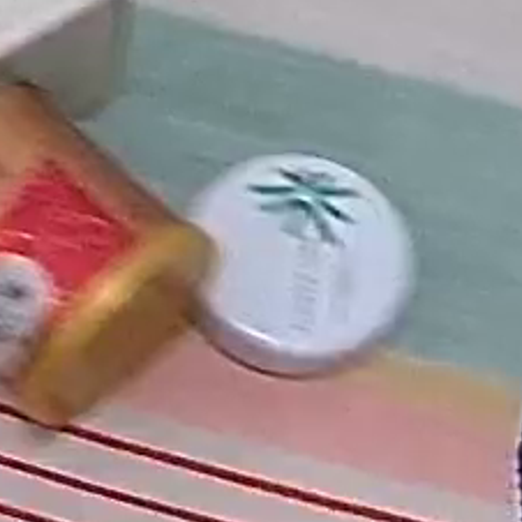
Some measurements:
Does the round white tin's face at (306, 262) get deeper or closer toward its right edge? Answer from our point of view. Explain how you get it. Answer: Normal (right, down, forward): x=0.18, y=-0.45, z=-0.87
Result: Deeper.
